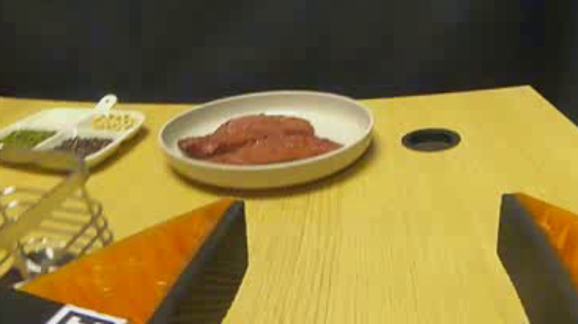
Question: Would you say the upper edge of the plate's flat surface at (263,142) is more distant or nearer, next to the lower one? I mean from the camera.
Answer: More distant.

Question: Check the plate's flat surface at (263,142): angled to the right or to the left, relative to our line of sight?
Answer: To the left.

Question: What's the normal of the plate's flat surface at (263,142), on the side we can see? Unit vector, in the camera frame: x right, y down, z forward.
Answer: [-0.10, -0.89, -0.44]

